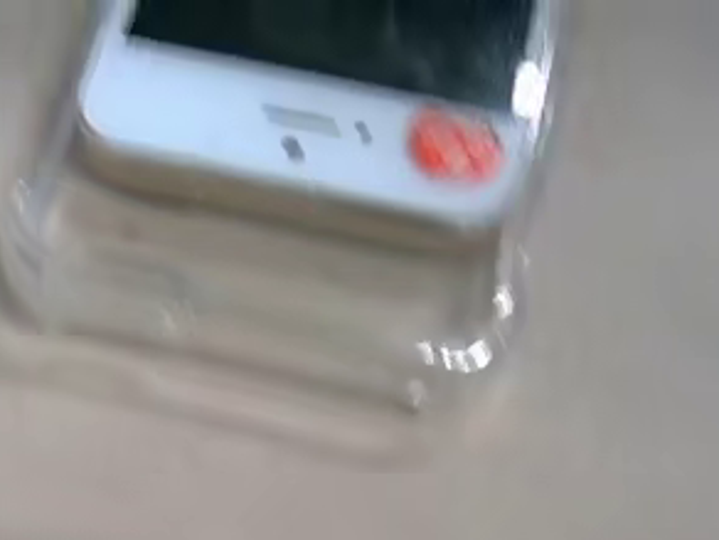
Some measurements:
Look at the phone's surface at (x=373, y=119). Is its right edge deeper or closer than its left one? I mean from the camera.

Deeper

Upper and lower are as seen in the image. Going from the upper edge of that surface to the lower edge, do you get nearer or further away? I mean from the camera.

Nearer

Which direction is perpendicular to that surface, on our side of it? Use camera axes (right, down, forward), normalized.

x=0.19, y=-0.59, z=-0.79

